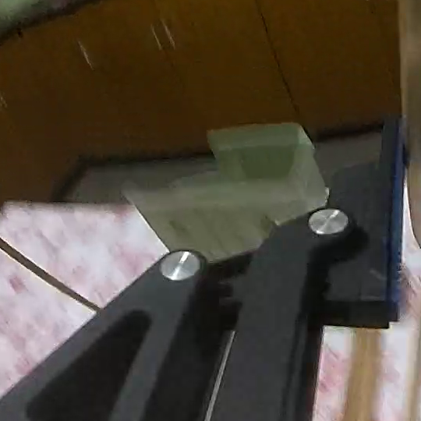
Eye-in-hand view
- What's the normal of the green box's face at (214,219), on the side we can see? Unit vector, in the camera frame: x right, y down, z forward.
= [-0.29, 0.74, -0.61]
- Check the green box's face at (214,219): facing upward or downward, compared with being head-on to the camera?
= Down
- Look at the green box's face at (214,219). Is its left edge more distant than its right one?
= Yes
